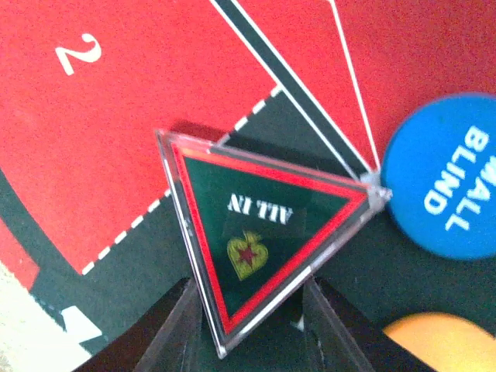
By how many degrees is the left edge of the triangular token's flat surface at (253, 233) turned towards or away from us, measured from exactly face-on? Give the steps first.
Normal (right, down, forward): x=-0.04, y=0.04, z=-1.00
Result: 1° away.

